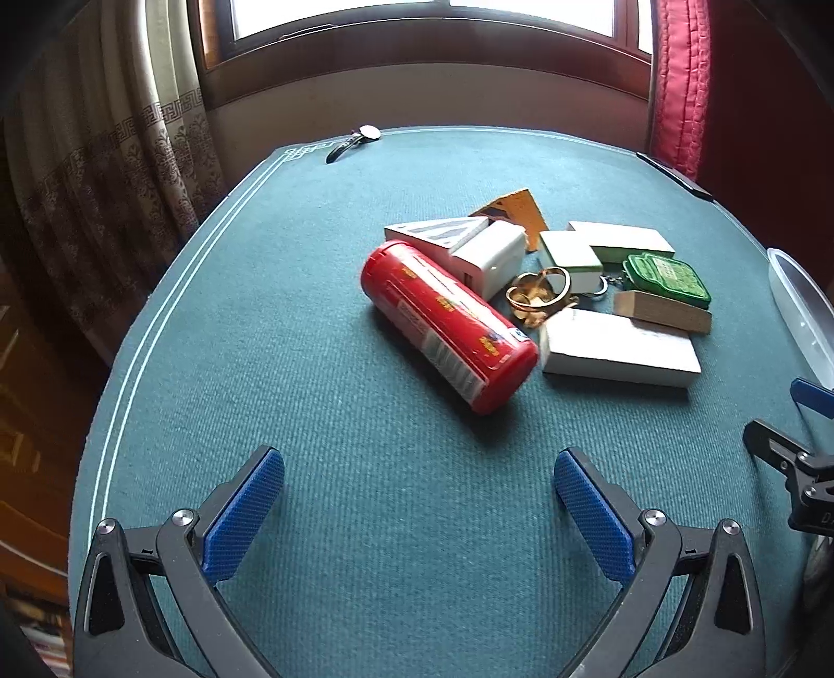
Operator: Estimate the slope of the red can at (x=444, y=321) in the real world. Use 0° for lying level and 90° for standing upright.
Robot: 3 degrees
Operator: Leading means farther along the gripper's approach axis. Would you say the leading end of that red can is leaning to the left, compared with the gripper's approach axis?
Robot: Yes
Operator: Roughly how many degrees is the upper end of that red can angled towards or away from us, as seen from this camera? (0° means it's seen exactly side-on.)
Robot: Away from us by 33 degrees
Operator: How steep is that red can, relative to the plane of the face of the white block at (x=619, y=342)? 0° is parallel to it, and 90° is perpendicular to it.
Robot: 1 degree
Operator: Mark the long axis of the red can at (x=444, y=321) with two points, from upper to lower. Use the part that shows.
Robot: (x=373, y=252) and (x=514, y=393)
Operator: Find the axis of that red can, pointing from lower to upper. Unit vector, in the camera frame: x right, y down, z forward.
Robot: (-0.57, -0.64, 0.52)
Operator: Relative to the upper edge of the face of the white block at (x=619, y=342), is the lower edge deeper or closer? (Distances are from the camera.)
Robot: Closer
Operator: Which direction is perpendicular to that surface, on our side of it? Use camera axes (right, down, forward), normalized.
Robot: (-0.04, -0.62, -0.78)
